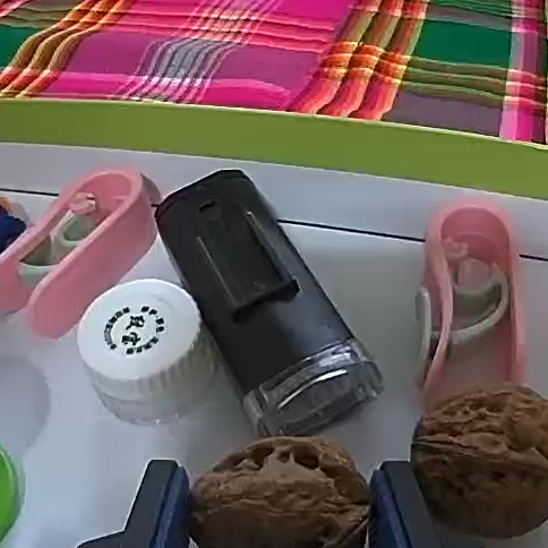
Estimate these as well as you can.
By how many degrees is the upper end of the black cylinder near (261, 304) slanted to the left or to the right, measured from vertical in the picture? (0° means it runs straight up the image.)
28 degrees to the left
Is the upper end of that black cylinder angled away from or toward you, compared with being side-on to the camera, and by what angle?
39 degrees away from me
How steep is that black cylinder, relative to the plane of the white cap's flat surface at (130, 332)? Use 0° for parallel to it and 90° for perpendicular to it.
0 degrees
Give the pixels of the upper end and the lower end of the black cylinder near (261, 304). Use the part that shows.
(193, 179) and (329, 429)
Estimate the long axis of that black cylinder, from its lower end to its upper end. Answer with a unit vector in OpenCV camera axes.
[-0.39, -0.68, 0.62]
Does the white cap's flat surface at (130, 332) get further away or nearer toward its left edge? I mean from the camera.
further away
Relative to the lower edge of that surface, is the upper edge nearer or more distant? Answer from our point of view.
more distant
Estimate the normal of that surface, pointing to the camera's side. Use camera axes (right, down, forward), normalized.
[-0.10, -0.64, -0.76]
